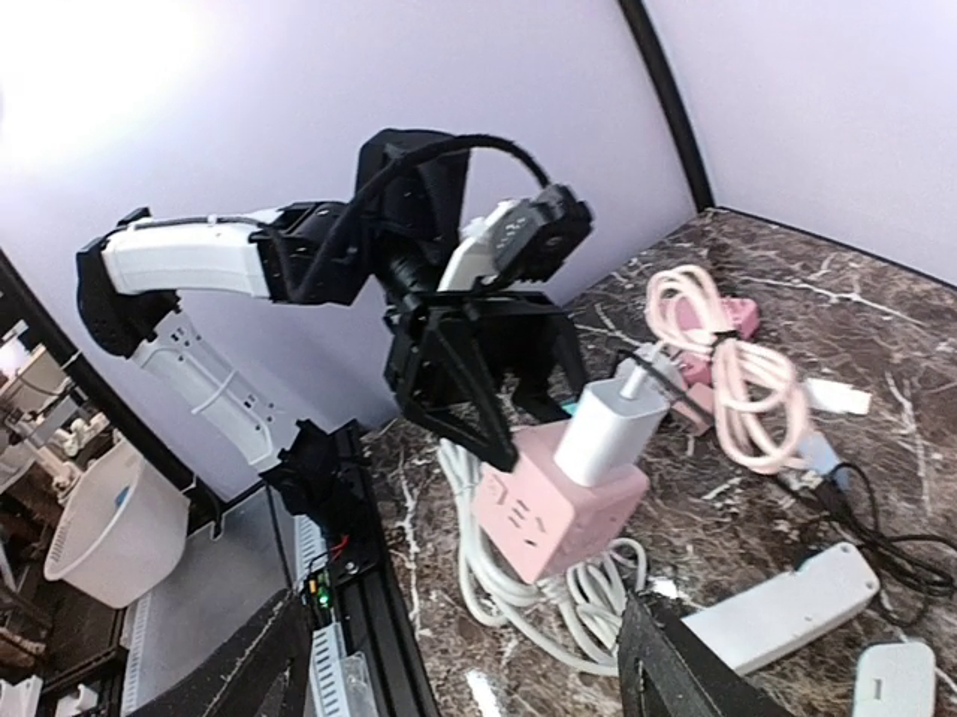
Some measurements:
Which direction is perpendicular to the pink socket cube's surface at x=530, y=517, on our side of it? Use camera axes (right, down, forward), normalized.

(-0.77, 0.08, -0.63)

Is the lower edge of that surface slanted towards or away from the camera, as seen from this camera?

away from the camera

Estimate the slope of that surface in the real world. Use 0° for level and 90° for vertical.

53°

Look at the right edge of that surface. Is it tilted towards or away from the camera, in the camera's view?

towards the camera

